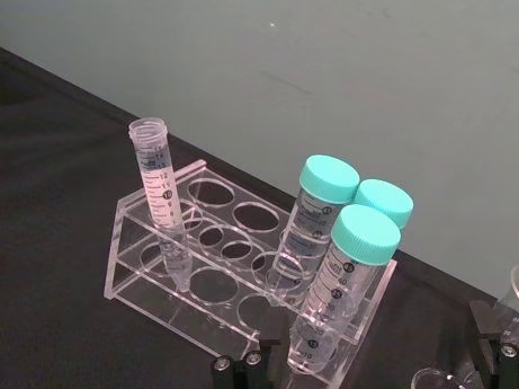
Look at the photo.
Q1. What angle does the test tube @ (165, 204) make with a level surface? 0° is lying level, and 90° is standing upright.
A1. 73°.

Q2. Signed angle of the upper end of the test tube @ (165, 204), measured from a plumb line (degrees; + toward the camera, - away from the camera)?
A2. -11

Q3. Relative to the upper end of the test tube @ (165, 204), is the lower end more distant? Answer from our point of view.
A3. Yes.

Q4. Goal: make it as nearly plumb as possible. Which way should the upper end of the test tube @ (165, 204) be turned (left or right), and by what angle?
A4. Turn it right by 13°.

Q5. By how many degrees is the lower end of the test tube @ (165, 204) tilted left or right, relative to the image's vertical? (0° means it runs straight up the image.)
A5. Right by 14°.

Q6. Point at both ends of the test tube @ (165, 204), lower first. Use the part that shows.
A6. (186, 290) and (143, 118)

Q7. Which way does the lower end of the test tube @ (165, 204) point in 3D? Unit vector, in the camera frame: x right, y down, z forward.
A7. [0.08, 0.79, 0.61]

